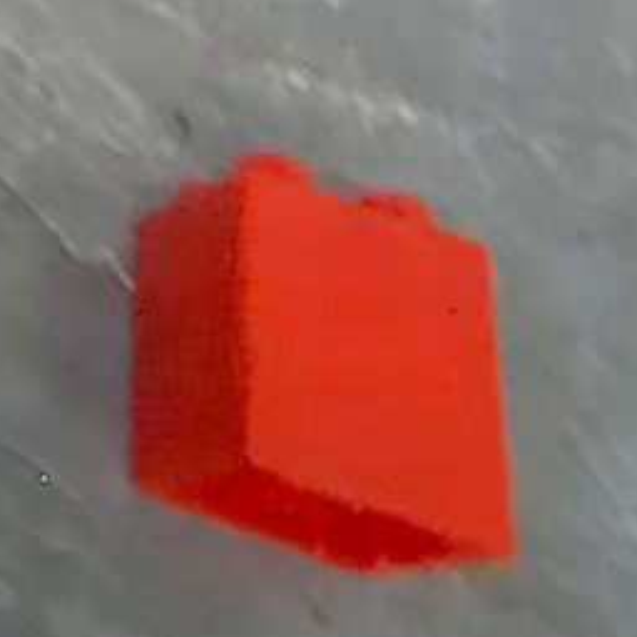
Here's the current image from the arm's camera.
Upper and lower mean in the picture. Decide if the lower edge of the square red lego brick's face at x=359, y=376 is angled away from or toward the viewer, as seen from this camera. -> Toward the viewer
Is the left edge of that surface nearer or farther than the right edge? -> Nearer
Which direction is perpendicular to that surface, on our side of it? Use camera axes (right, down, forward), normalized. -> [0.50, -0.24, -0.83]
